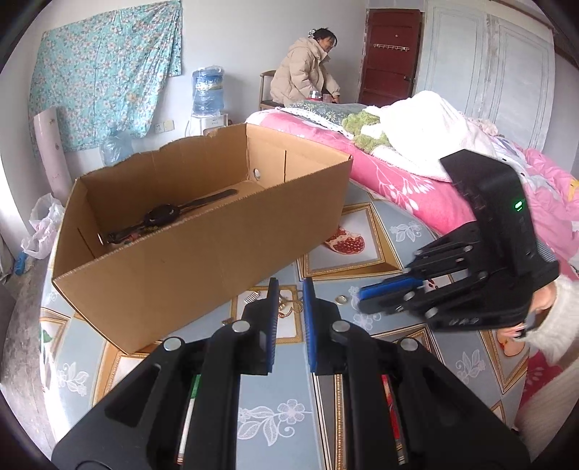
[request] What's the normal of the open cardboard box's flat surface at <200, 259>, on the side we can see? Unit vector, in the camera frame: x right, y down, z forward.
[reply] (0.64, 0.54, -0.55)
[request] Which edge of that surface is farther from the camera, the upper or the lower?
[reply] Lower
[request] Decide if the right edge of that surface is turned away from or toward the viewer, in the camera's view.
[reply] Away
